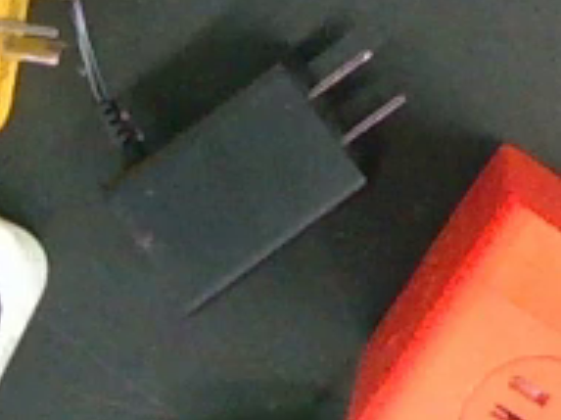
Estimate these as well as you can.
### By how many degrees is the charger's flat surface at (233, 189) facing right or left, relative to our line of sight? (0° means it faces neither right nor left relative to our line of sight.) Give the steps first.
Normal (right, down, forward): x=-0.14, y=0.24, z=-0.96
Result: left by 11 degrees

